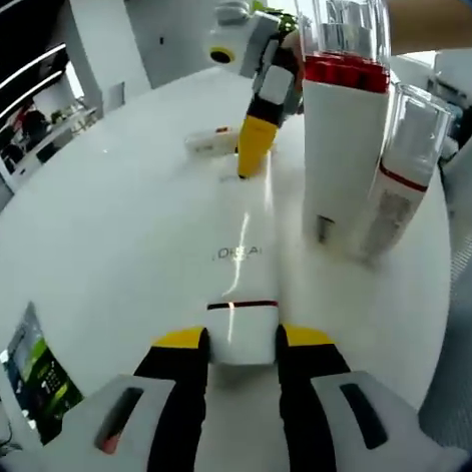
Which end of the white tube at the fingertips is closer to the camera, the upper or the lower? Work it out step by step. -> Ends: lower (x=246, y=364); upper (x=242, y=153)
Axis, upper to lower (right, down, forward): [-0.01, 0.80, -0.60]
Result: Lower
